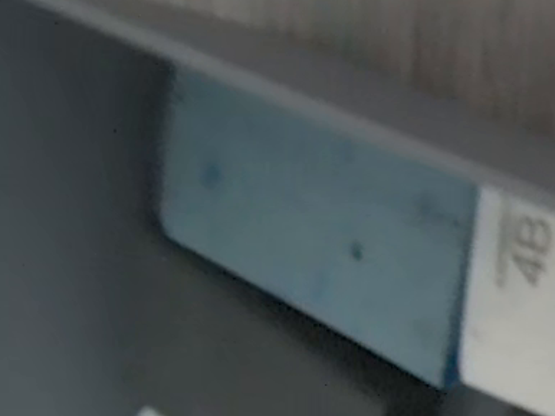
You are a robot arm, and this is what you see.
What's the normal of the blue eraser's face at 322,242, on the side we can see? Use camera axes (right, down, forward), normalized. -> (-0.75, 0.13, -0.65)
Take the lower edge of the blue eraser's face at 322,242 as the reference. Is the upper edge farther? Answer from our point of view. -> No
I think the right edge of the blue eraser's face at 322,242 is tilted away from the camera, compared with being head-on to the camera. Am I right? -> No
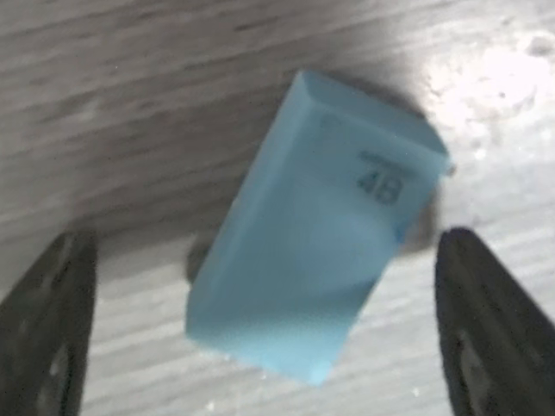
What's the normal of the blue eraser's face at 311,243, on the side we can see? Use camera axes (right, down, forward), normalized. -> (0.04, 0.57, -0.82)
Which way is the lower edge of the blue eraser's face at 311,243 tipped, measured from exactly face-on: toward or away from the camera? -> Away from the camera
